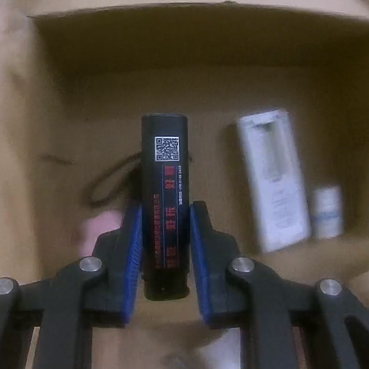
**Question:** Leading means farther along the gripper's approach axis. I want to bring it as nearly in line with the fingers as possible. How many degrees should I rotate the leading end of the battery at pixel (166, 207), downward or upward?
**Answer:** Turn it 71° down.

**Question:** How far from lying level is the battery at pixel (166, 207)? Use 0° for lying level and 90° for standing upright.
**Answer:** 20°.

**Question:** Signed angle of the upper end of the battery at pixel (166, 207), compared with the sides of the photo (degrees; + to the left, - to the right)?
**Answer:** 1

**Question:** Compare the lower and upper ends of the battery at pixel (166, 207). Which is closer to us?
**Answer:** Upper.

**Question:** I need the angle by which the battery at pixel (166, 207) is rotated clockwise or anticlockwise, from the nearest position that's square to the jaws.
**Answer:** 1° anticlockwise.

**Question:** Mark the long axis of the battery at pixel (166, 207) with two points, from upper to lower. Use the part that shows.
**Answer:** (164, 114) and (167, 300)

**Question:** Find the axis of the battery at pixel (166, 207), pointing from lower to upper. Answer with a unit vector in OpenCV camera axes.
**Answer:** x=-0.02, y=-0.99, z=-0.11

